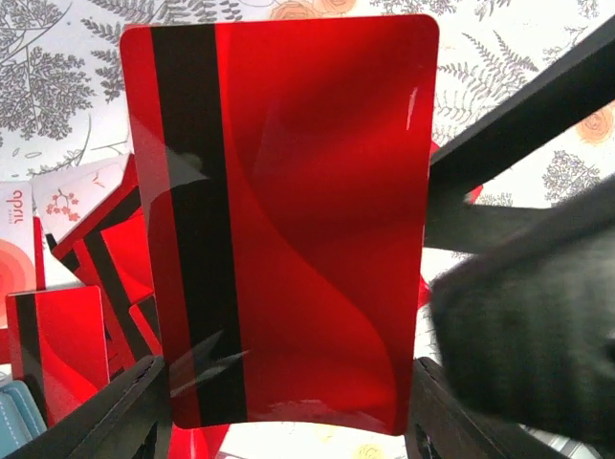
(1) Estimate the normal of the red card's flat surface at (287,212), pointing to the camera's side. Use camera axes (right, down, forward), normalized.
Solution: [0.03, 0.33, -0.94]
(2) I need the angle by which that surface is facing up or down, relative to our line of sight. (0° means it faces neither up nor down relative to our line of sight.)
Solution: 17° down
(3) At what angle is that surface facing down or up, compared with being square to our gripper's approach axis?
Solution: 6° up
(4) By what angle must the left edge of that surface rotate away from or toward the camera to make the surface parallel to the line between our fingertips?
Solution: Turn it 1° toward the camera
